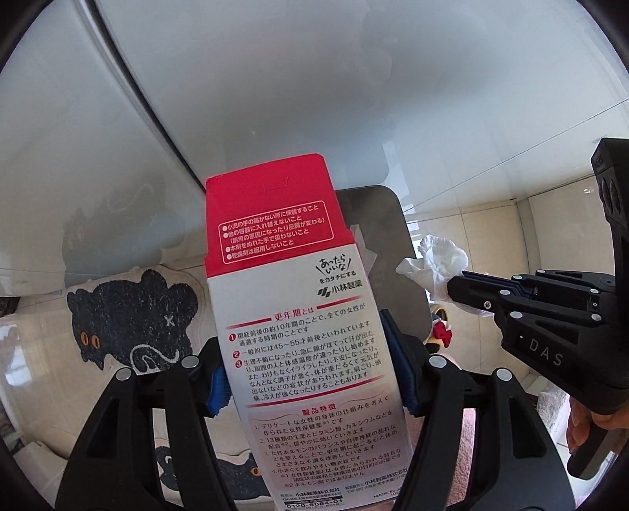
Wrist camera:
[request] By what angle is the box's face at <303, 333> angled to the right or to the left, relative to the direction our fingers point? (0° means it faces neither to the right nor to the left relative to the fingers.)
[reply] 1° right
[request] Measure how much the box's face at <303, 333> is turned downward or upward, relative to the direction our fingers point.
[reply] 31° up
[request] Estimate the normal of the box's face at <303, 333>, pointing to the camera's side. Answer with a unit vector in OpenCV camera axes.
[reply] [0.03, -0.27, -0.96]
